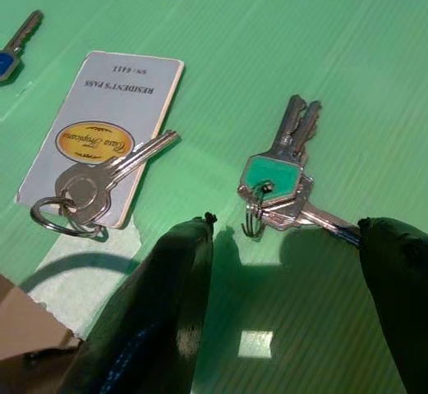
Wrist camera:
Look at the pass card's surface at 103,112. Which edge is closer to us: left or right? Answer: right
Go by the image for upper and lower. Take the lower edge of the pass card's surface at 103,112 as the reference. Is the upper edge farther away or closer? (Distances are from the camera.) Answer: farther away
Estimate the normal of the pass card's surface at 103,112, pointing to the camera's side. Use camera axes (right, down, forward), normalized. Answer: (-0.26, -0.35, -0.90)
